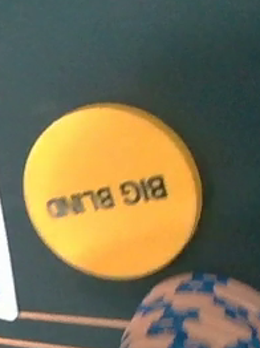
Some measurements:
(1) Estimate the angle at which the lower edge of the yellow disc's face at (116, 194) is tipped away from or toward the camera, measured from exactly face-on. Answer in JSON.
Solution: {"direction": "away", "degrees": 22}
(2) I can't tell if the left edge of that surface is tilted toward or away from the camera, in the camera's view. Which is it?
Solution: away
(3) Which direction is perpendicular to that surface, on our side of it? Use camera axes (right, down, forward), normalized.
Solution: x=-0.37, y=0.32, z=-0.87
